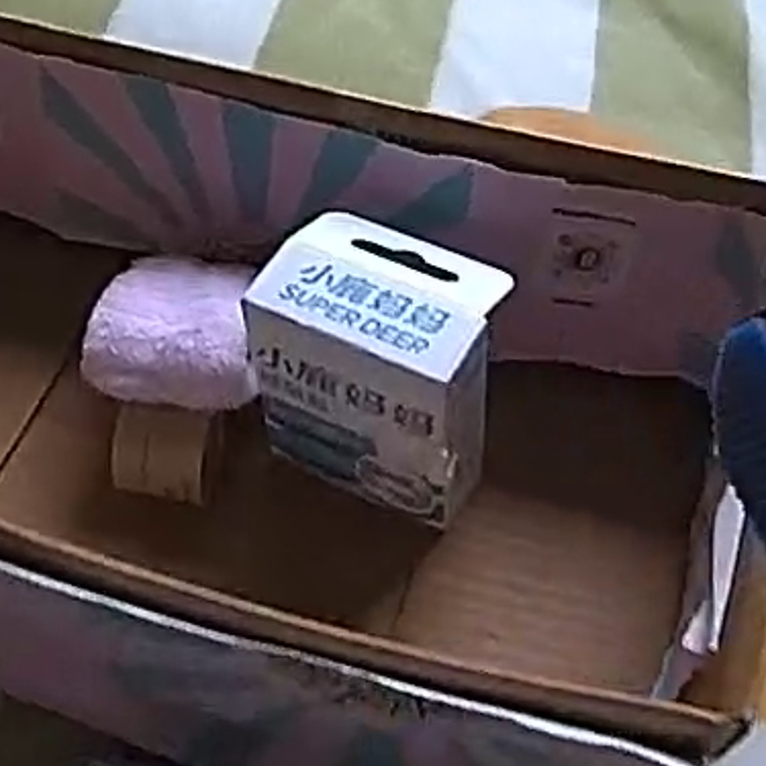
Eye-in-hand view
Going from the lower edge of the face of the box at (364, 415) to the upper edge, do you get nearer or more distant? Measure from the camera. Nearer.
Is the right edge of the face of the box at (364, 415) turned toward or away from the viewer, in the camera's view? Toward.
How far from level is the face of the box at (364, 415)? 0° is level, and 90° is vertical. 88°.
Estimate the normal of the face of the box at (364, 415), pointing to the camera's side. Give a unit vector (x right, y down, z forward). (-0.50, 0.71, -0.50)
